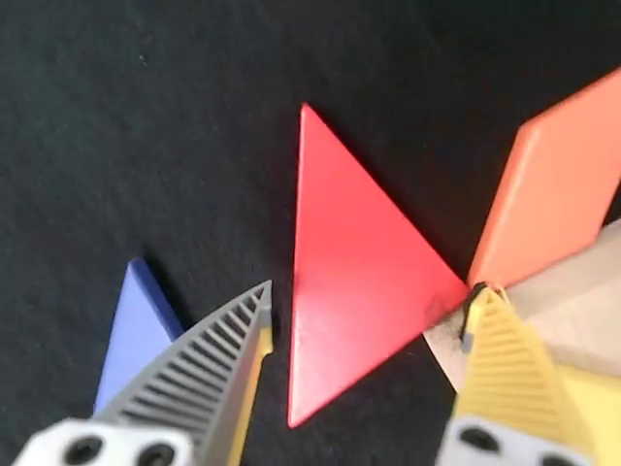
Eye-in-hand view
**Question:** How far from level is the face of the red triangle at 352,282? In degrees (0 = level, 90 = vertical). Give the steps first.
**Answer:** Normal (right, down, forward): x=-0.10, y=0.25, z=-0.96
Up: x=-0.07, y=0.26, z=-0.96
Result: 1°

